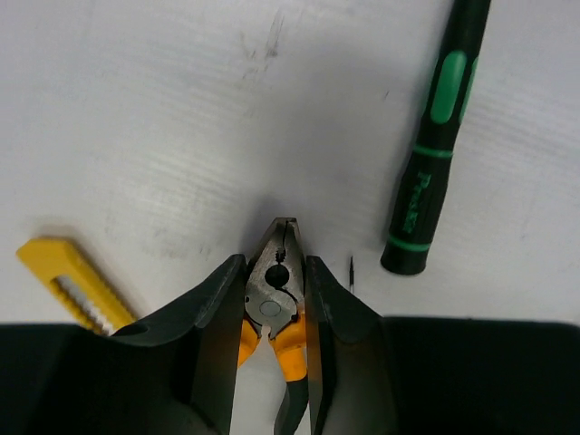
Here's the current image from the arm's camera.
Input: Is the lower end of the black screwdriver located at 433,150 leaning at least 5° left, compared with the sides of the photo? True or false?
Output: true
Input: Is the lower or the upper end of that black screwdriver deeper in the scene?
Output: lower
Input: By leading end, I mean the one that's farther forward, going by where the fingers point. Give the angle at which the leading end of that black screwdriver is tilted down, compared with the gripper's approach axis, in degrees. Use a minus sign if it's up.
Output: -63
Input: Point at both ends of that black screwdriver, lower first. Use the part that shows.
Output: 400,274 and 474,0
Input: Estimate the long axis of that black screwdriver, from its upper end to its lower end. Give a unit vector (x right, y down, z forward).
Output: [-0.11, 0.92, 0.38]
